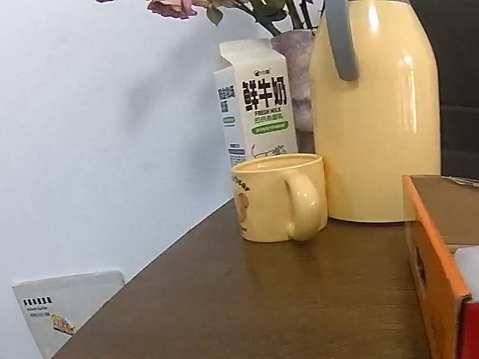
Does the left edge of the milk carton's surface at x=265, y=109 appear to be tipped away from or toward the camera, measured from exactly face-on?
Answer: Toward.
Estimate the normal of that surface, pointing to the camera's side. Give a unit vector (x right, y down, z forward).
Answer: x=0.37, y=0.08, z=-0.93
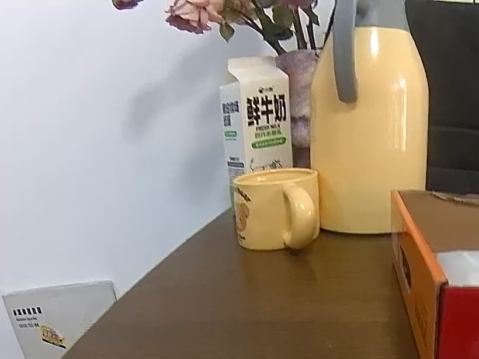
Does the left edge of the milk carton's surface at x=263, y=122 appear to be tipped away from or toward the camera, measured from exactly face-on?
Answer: Toward.
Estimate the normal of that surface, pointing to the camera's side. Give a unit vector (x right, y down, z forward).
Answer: x=0.40, y=0.07, z=-0.92
